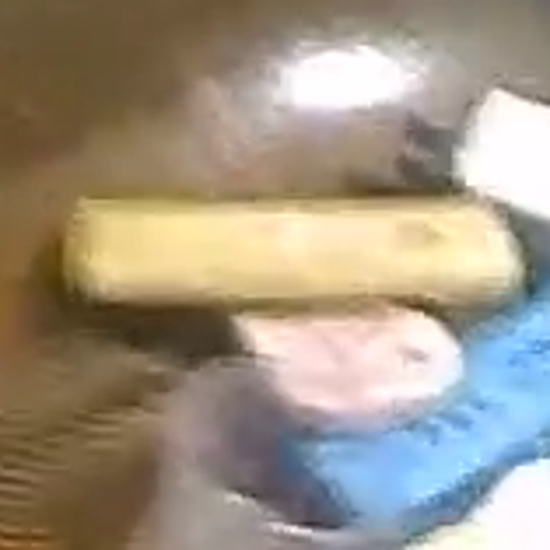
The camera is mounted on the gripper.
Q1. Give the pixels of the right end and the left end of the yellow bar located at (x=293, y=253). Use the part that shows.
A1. (x=523, y=248) and (x=64, y=251)

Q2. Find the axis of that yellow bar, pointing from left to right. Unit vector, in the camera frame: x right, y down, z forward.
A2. (1.00, -0.01, 0.08)

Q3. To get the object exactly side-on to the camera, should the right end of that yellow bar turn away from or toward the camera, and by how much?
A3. turn it 5 degrees toward the camera

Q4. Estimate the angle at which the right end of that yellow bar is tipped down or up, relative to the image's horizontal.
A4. 0 degrees

